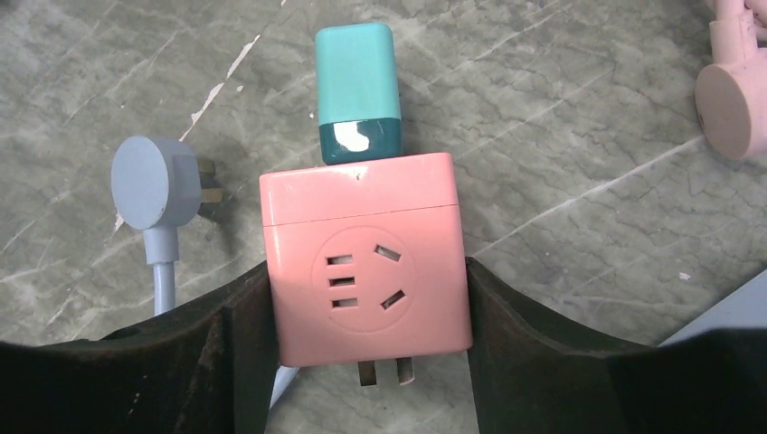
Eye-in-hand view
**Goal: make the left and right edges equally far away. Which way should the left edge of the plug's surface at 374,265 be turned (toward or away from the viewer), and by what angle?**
Turn it 3° toward the viewer

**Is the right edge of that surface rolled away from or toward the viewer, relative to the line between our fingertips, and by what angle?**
1° toward

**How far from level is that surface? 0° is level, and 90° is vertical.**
5°

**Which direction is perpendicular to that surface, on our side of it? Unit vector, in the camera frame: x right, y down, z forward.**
[-0.03, 0.00, -1.00]

